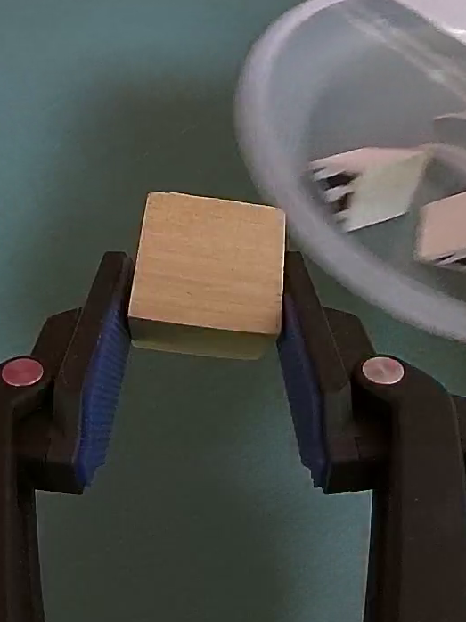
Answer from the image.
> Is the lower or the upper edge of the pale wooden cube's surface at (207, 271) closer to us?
The lower edge.
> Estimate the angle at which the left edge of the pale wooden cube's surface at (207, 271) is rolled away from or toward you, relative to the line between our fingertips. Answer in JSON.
{"direction": "toward", "degrees": 3}
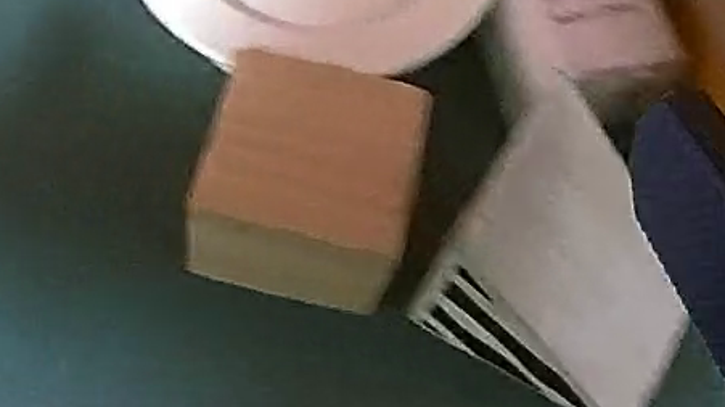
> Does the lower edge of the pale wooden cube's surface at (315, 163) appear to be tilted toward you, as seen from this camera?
Yes.
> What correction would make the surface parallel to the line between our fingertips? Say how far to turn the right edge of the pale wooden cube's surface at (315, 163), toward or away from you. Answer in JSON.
{"turn": "toward", "degrees": 1}
